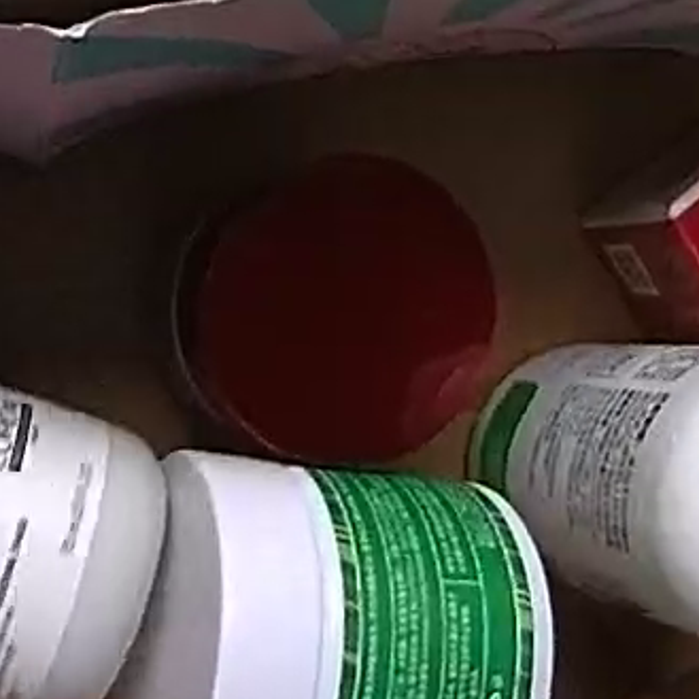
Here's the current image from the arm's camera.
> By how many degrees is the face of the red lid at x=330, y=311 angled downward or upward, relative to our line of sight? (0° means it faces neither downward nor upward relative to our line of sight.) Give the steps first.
Normal (right, down, forward): (0.33, 0.05, -0.94)
Result: Down by 1°.
